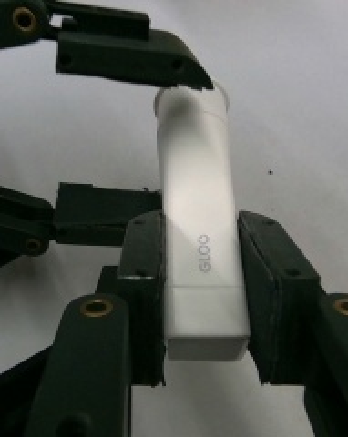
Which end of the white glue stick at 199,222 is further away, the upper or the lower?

upper

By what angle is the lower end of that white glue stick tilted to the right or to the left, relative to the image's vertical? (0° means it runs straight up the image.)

right by 4 deg

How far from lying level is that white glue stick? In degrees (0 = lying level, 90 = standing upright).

1 deg

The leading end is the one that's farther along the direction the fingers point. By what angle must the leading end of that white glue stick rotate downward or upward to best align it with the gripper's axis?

turn it down by 39 deg

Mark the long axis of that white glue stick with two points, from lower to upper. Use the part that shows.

207,361 and 190,85

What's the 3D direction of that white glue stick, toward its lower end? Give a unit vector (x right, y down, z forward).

(0.02, 0.84, -0.55)

